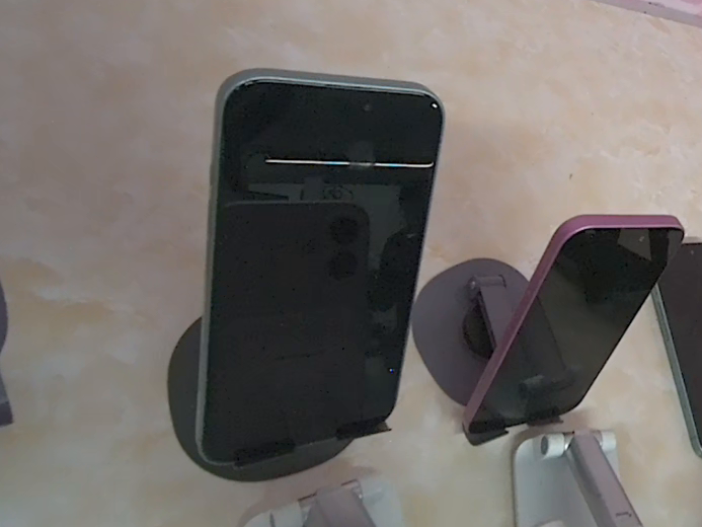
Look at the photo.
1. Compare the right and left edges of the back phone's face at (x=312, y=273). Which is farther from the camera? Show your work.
Normal (right, down, forward): x=0.26, y=0.52, z=-0.82
Result: right
